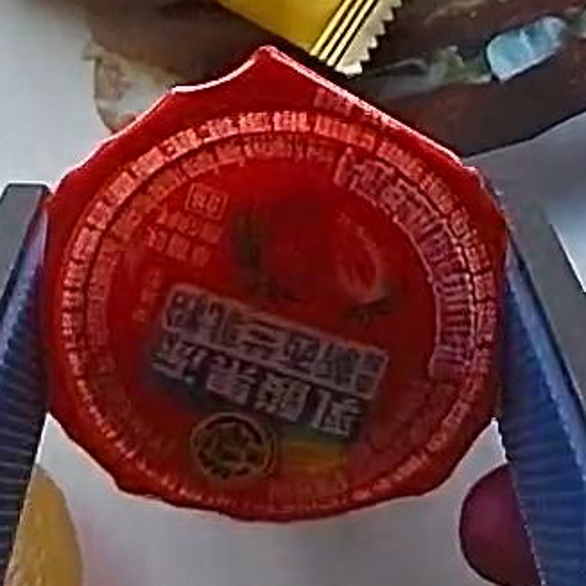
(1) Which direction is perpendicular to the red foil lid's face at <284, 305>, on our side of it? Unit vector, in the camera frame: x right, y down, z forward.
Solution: [-0.02, 0.14, -0.99]
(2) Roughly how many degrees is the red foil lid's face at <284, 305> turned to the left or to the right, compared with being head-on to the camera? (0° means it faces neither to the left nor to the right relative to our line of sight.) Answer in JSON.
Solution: {"direction": "left", "degrees": 2}
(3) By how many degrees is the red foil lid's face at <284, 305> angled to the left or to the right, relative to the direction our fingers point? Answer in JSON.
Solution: {"direction": "left", "degrees": 4}
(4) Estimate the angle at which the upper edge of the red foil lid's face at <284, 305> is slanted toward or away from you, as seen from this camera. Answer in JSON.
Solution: {"direction": "toward", "degrees": 9}
